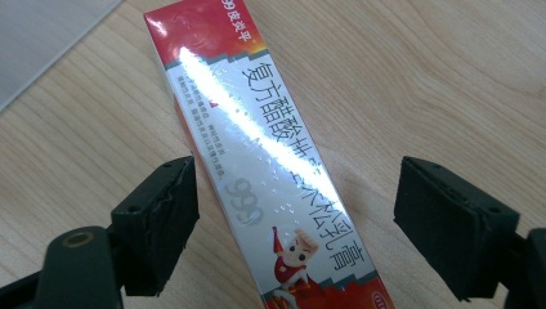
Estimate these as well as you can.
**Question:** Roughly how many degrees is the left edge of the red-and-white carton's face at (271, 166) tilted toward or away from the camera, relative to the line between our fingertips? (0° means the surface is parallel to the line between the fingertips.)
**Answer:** toward the camera by 2 degrees

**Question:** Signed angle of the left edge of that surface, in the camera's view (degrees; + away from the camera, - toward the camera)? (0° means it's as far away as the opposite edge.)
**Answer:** -2

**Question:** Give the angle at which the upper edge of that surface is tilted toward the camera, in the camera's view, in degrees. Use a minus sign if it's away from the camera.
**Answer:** -8

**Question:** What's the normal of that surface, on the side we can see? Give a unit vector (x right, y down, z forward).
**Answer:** [0.05, -0.17, -0.98]

